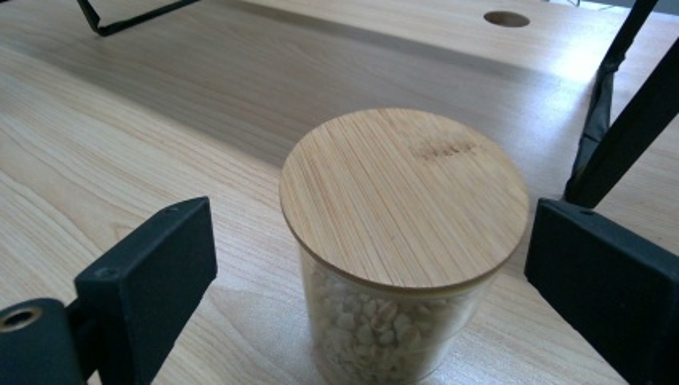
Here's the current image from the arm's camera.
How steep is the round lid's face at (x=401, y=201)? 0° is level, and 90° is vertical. 1°
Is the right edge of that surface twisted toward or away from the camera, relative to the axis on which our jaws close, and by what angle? 1° toward the camera
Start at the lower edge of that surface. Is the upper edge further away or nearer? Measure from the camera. further away
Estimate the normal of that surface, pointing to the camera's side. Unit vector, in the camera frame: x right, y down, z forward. [-0.01, -0.67, -0.74]
